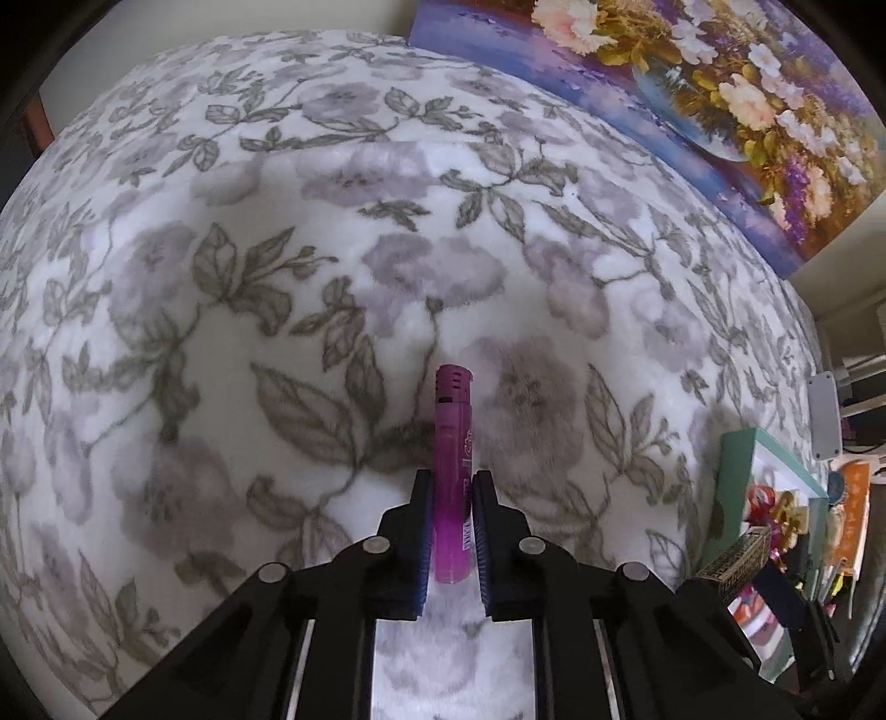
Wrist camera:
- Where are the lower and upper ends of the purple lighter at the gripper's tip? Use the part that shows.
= (449, 583) and (455, 364)
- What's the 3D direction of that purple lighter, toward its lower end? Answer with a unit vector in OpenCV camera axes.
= x=-0.03, y=0.94, z=-0.33
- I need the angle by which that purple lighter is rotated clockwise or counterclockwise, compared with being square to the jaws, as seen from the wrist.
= 1° clockwise.
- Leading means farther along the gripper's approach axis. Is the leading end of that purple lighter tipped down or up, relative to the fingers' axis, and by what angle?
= 61° up.
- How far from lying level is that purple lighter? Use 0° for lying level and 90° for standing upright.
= 1°.
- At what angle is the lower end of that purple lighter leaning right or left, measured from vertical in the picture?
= 1° left.
